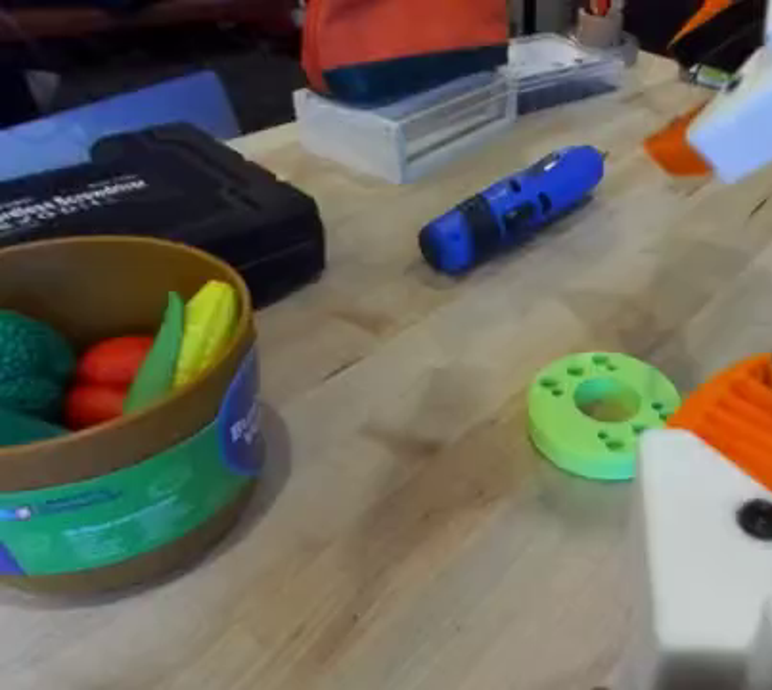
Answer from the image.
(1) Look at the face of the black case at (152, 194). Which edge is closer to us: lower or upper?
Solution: The lower edge
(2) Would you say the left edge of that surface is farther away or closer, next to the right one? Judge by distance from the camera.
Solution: Farther away
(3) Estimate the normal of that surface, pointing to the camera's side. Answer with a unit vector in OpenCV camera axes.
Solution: x=-0.08, y=-0.78, z=-0.62
